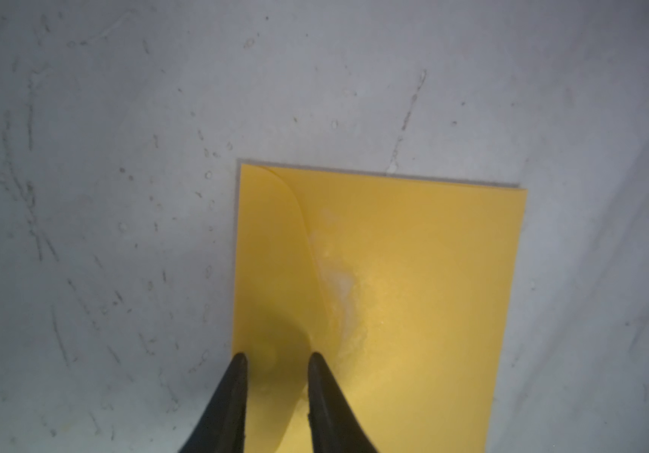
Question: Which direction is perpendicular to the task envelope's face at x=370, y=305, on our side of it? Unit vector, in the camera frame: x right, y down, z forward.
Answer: (0.25, 0.12, -0.96)

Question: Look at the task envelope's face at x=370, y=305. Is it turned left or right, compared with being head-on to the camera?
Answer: right

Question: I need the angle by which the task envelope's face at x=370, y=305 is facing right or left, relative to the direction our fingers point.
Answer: right by 5°

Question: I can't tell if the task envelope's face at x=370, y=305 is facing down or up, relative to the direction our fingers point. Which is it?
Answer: up

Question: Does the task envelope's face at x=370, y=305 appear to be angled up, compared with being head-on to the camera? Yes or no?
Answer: no

